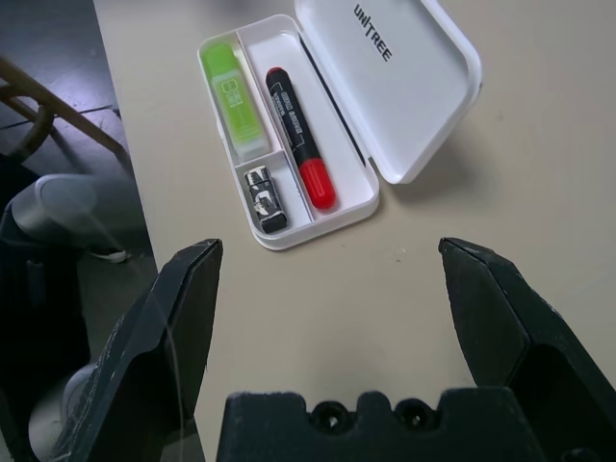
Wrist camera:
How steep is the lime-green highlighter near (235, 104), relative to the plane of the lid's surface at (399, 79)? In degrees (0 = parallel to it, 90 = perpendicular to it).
2 deg

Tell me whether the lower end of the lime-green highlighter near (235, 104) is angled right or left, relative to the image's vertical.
Right

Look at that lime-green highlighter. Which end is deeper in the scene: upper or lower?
The upper end

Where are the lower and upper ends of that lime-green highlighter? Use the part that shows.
(254, 157) and (215, 44)

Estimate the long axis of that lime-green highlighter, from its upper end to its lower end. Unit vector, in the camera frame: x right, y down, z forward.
x=0.33, y=0.85, z=-0.41

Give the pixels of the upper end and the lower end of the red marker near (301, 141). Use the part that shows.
(274, 67) and (326, 209)

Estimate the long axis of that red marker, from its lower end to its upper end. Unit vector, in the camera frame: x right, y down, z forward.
x=-0.29, y=-0.88, z=0.38

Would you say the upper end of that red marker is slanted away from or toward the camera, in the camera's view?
Away from the camera

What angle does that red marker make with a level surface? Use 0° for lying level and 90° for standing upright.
3 deg

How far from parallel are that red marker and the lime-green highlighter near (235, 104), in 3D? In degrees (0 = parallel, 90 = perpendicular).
3 deg

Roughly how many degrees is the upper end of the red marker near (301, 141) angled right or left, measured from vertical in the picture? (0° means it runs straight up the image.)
Left by 20 deg

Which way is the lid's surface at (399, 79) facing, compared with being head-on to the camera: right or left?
Left

